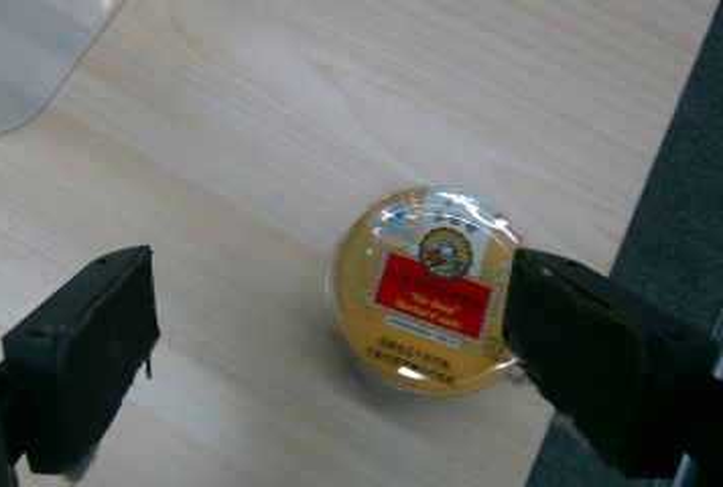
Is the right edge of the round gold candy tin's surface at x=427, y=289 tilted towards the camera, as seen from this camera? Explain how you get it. Normal (right, down, forward): [0.19, -0.18, -0.97]
Result: nope
